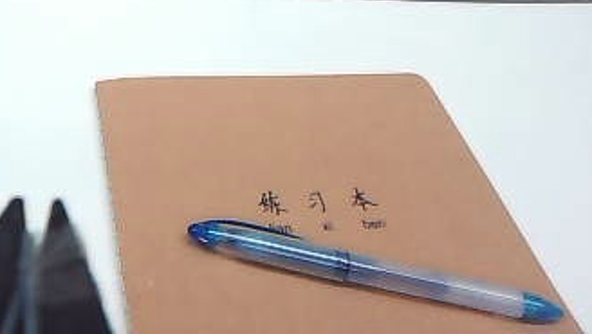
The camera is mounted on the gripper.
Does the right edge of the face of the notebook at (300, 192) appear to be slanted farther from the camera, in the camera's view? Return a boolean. True
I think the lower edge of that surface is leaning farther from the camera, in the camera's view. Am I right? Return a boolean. False
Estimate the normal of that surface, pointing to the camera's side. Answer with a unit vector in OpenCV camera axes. [0.21, -0.67, -0.71]
